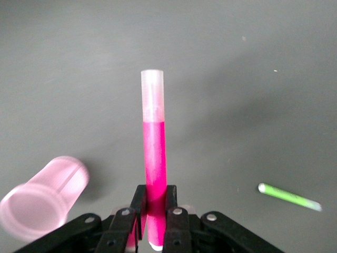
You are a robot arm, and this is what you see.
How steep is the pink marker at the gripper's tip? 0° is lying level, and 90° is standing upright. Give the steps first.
Ends: upper [152, 70]; lower [157, 249]
Axis, lower to upper (right, down, forward): (-0.02, -1.00, -0.09)
Up: (0.00, 0.29, -0.96)
Result: 12 degrees
